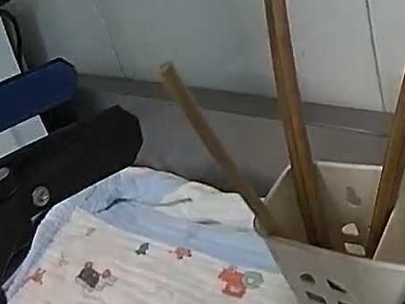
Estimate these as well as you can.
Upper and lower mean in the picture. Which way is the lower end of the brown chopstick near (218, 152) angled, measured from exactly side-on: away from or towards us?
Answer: away from us
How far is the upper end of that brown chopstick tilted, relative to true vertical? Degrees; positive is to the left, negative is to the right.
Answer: 11
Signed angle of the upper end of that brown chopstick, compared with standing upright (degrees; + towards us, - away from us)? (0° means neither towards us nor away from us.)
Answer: 6
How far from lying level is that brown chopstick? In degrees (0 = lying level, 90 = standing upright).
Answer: 78 degrees
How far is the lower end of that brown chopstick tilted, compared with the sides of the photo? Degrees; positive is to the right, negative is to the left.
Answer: 34
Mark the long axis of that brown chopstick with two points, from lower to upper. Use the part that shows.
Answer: (280, 237) and (162, 64)
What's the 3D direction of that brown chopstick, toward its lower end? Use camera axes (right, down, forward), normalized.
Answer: [0.50, 0.65, 0.57]
